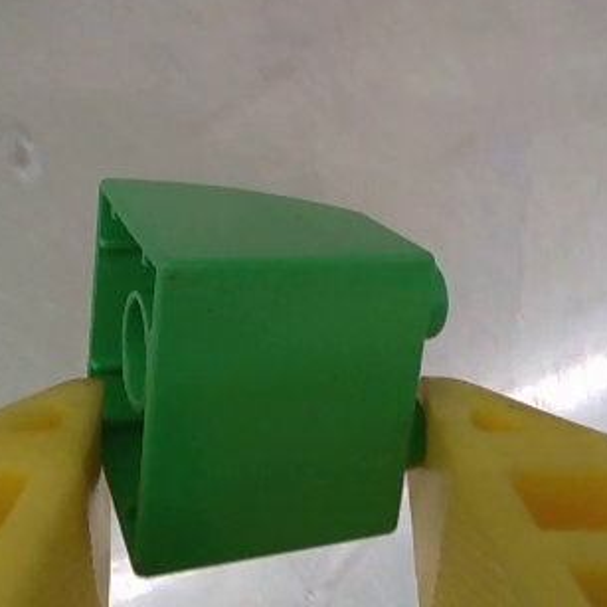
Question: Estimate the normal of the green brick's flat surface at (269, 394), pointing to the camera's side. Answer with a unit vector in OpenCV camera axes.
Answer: (0.33, 0.27, -0.90)

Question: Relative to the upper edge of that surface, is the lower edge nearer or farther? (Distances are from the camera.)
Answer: farther

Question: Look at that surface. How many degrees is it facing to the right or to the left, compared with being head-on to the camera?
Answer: 18° right

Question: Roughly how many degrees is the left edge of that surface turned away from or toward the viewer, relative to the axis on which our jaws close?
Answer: 16° toward

